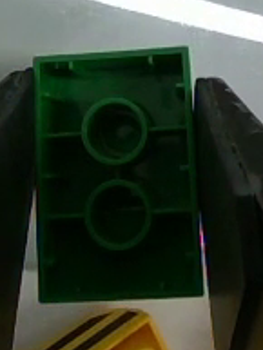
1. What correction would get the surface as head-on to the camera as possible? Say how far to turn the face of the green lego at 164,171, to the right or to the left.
turn it right by 4°
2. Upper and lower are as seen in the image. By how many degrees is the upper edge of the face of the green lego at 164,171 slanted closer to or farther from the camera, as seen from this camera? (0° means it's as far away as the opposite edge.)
farther by 4°
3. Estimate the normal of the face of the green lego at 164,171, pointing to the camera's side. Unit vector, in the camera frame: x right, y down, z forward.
x=-0.12, y=-0.07, z=-0.99
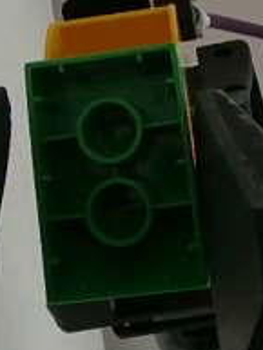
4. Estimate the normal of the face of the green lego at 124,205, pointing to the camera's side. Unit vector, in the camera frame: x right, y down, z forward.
x=-0.22, y=0.00, z=-0.98
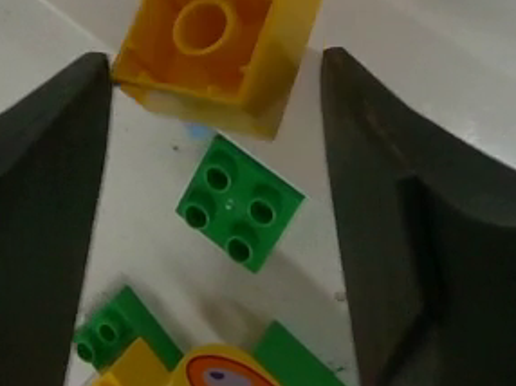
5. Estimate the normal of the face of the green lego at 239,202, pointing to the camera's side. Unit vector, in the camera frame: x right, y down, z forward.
x=-0.41, y=0.42, z=-0.81
